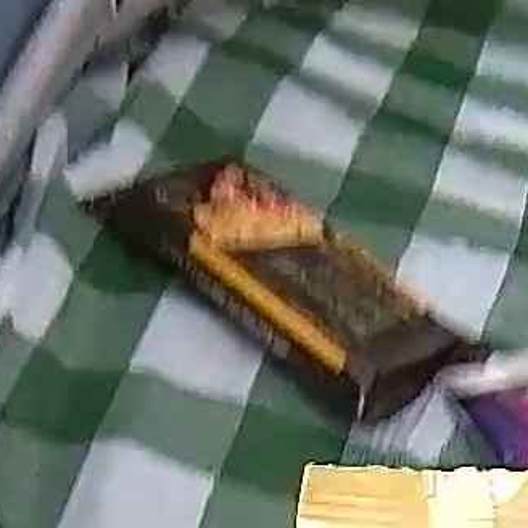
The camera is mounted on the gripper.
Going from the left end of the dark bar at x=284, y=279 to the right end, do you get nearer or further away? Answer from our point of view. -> Nearer.
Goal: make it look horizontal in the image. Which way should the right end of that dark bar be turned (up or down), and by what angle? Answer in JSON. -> {"turn": "up", "degrees": 36}
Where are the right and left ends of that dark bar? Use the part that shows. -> x=446, y=401 and x=120, y=161
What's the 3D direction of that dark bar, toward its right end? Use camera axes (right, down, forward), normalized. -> x=0.71, y=0.53, z=-0.45
